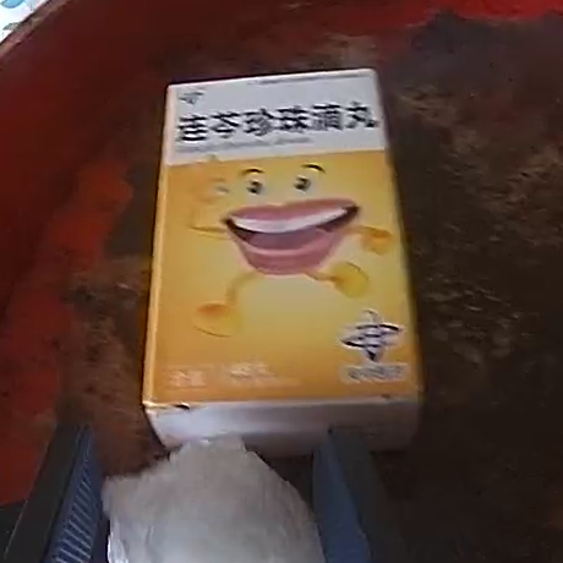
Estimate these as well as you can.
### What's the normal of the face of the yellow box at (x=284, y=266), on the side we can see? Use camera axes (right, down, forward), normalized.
x=-0.07, y=-0.53, z=-0.85

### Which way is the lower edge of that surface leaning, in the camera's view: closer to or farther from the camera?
closer

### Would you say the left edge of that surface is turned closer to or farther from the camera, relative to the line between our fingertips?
farther

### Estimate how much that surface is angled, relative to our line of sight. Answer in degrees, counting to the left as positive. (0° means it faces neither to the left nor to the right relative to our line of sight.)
5

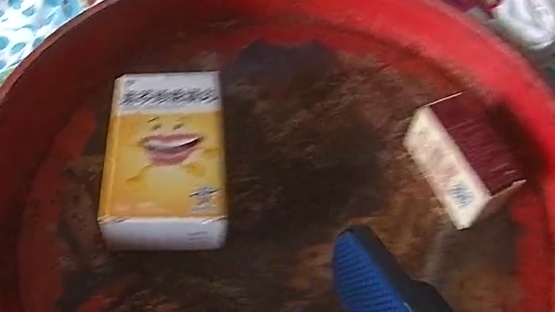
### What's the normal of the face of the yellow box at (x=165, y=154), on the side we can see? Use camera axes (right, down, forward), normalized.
x=0.11, y=-0.58, z=-0.80

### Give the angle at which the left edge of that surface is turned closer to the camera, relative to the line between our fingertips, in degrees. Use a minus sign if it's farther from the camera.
-8

